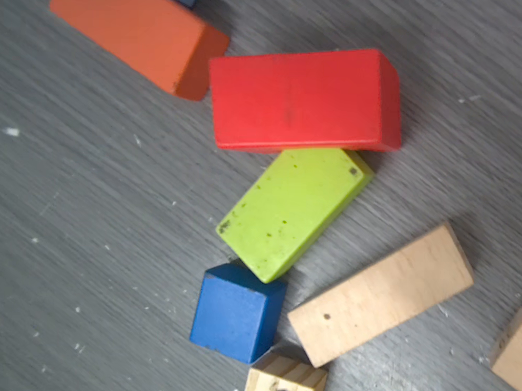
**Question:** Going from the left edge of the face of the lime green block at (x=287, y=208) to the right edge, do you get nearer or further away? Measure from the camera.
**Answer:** Nearer

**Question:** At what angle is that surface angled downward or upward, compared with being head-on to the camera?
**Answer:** 9° down

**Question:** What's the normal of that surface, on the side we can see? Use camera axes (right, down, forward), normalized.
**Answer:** (-0.55, 0.10, -0.83)

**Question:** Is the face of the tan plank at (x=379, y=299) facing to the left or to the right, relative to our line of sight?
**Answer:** Left

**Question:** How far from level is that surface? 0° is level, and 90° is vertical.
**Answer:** 1°

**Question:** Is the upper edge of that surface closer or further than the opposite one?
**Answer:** Closer

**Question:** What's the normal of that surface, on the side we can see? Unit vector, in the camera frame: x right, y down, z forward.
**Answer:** (-0.55, 0.09, -0.83)

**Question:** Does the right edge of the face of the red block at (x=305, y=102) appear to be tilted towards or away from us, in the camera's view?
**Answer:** Towards

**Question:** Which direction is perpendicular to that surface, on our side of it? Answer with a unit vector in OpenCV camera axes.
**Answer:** (-0.57, 0.11, -0.82)

